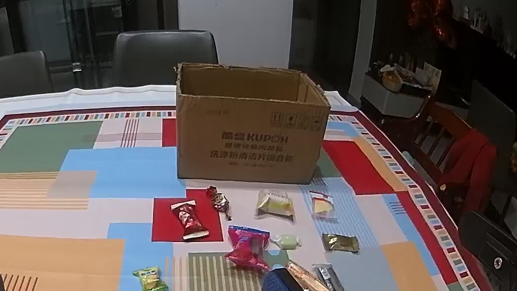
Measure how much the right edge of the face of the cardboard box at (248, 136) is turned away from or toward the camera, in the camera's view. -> 8 deg away
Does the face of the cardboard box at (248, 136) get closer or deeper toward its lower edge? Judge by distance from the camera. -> Deeper
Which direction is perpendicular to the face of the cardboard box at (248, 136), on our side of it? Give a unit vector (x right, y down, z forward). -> (0.14, 0.56, -0.82)
